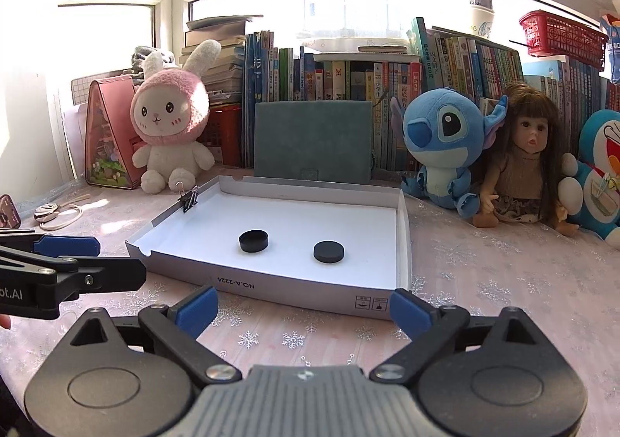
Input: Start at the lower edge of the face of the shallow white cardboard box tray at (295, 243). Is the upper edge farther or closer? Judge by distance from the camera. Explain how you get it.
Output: Normal (right, down, forward): x=-0.01, y=-0.88, z=-0.48
Result: farther
